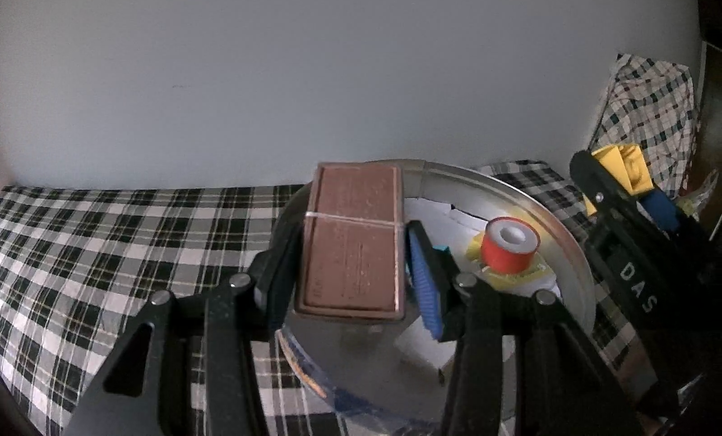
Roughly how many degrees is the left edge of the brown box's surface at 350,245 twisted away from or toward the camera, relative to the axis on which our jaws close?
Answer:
2° away
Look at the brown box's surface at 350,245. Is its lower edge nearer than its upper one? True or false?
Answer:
True
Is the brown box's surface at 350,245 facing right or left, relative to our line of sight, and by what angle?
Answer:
2° left
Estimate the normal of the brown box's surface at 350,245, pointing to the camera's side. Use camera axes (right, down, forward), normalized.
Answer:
x=0.00, y=-0.48, z=-0.88
